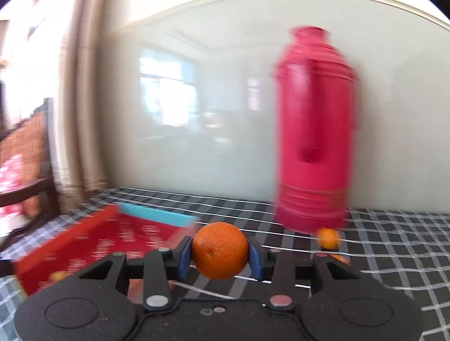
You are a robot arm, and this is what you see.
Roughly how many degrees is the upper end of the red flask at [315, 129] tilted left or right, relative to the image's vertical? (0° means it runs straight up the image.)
right by 1 degree
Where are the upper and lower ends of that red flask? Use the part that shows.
[308, 26] and [306, 232]
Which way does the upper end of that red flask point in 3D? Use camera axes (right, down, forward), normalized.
x=-0.06, y=-0.96, z=-0.29
